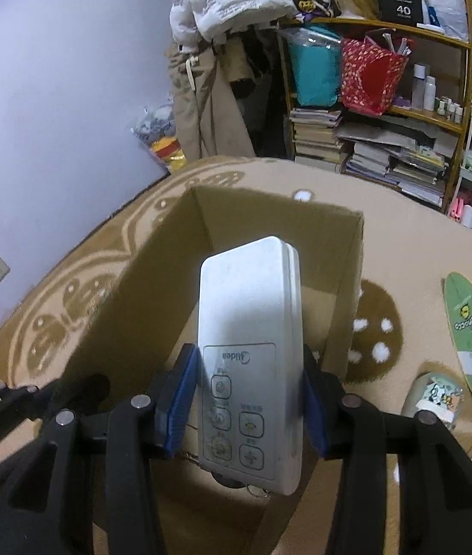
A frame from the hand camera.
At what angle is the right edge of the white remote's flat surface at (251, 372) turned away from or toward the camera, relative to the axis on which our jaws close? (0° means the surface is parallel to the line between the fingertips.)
36 degrees toward
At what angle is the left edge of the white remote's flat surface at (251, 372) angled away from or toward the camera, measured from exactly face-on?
35 degrees away
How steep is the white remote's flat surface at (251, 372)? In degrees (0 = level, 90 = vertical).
32 degrees
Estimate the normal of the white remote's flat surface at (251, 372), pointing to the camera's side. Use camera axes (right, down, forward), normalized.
x=-0.61, y=-0.25, z=-0.75
